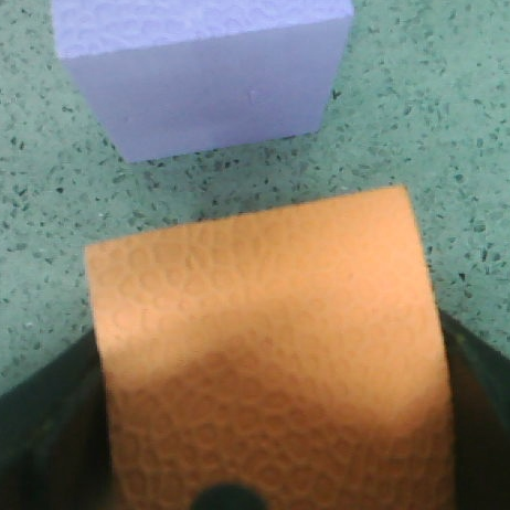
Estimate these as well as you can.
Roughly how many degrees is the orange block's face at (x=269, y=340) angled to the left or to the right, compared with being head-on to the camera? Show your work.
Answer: Normal (right, down, forward): (0.04, -0.18, -0.98)
Result: Right by 4 deg.
